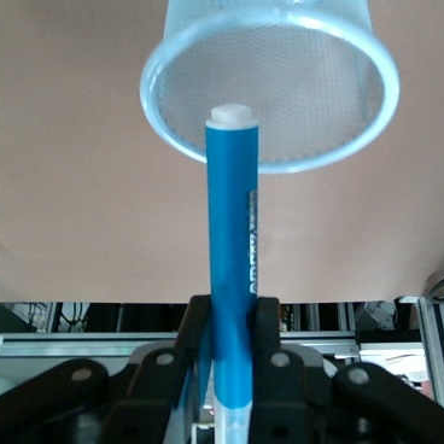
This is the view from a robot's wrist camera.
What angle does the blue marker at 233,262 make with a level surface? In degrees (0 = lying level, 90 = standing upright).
42 deg
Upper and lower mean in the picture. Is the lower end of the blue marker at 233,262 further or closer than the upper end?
Further
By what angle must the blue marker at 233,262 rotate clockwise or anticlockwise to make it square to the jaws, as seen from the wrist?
Turn it 3 deg anticlockwise
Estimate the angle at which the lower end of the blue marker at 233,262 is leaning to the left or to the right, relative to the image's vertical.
1 deg left
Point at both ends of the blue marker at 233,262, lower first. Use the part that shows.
231,443 and 234,104
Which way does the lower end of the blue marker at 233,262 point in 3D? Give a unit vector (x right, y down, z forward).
x=0.00, y=0.91, z=0.41
